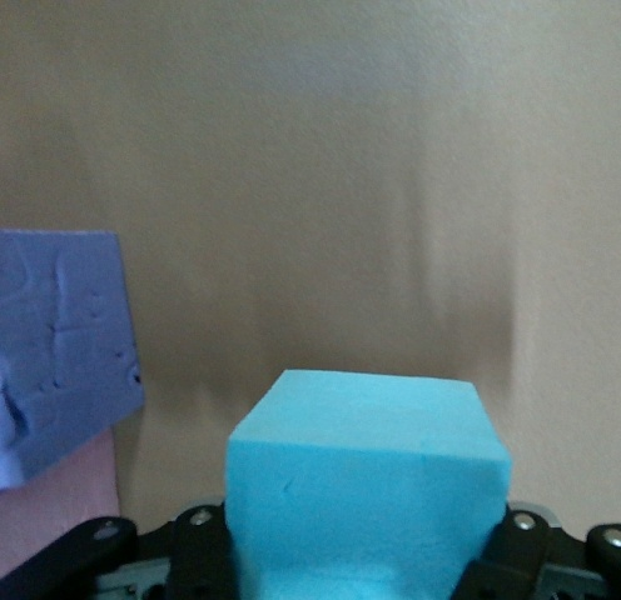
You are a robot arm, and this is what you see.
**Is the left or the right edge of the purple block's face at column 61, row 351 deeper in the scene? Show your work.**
Normal (right, down, forward): (0.98, -0.10, -0.19)
Result: The right edge.

